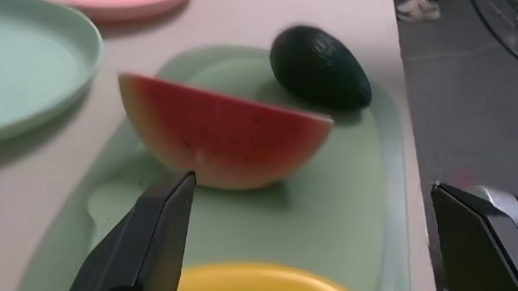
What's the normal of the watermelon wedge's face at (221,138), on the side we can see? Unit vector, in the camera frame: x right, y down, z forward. (-0.11, 0.39, -0.91)
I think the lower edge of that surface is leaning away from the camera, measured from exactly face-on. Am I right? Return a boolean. True
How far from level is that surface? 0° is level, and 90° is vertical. 71 degrees.
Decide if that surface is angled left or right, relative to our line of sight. Left.
